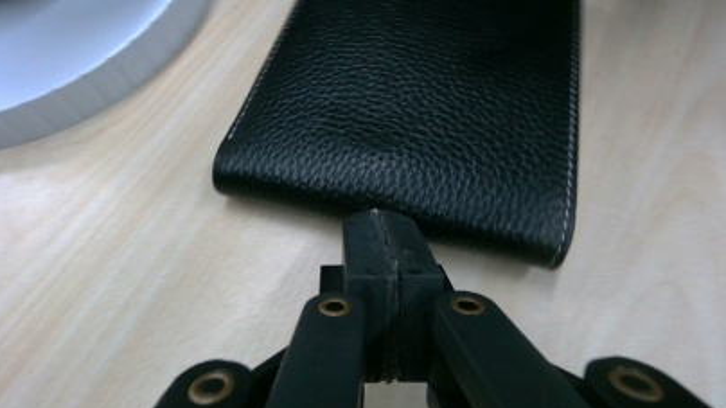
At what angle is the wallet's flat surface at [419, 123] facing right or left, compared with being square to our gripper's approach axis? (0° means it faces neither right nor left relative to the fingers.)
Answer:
4° left
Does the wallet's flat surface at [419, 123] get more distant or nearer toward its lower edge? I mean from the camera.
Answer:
nearer
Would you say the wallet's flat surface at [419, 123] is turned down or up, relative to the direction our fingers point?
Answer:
up
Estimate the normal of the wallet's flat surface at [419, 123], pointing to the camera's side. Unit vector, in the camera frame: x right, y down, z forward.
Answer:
x=-0.01, y=-0.45, z=-0.89
